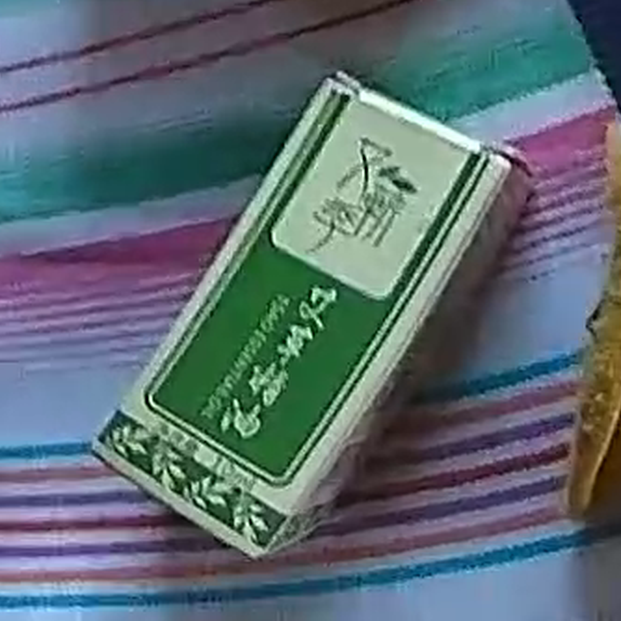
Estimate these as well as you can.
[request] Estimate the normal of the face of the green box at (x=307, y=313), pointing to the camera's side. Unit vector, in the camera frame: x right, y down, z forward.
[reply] [-0.30, 0.00, -0.95]
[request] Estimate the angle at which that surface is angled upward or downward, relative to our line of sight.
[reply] 0°
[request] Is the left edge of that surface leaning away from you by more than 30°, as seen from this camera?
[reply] no
